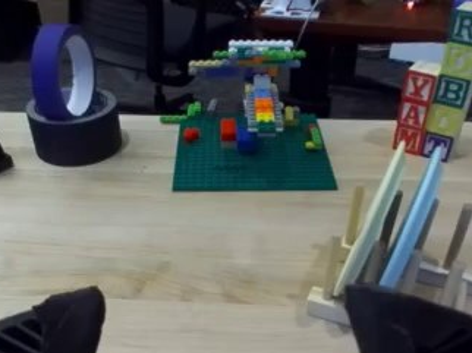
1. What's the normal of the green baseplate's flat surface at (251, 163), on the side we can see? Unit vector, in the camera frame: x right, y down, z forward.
(0.01, -0.83, -0.55)
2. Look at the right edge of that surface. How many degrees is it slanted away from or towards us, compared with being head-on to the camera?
3° away from us
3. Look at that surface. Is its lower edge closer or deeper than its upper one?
Closer
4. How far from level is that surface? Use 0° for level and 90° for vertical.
2°
